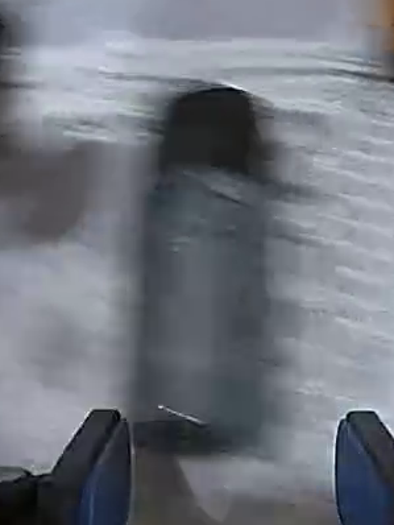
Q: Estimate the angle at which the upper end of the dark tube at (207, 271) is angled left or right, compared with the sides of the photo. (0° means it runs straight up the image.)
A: 2° right
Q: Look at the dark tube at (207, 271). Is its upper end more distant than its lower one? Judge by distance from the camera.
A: yes
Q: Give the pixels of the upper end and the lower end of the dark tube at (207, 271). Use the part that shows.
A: (214, 86) and (199, 456)
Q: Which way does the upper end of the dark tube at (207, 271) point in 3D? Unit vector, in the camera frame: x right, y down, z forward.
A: (0.04, -0.88, 0.47)
